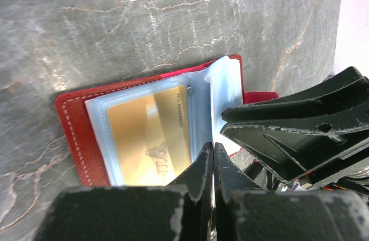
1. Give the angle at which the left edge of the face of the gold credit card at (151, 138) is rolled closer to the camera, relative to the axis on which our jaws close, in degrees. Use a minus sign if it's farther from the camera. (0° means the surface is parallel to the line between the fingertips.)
50
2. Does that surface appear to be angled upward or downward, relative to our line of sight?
Down.
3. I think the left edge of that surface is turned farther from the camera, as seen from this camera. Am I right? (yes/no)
No.
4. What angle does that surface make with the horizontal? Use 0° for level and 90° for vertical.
1 degree.
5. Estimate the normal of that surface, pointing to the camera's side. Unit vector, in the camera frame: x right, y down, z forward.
x=0.67, y=0.22, z=-0.71
